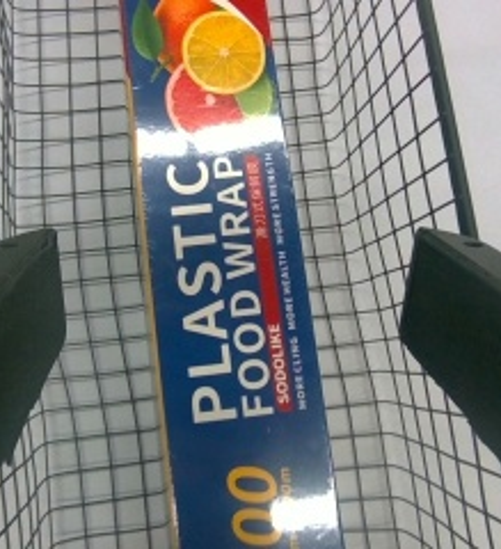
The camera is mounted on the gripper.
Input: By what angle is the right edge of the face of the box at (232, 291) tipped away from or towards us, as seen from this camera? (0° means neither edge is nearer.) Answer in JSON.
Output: {"direction": "away", "degrees": 6}
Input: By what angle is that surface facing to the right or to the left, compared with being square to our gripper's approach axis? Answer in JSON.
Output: {"direction": "right", "degrees": 3}
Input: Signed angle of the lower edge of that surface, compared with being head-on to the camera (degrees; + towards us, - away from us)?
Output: 6
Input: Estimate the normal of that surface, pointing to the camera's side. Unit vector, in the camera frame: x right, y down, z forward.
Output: [0.14, -0.14, -0.98]
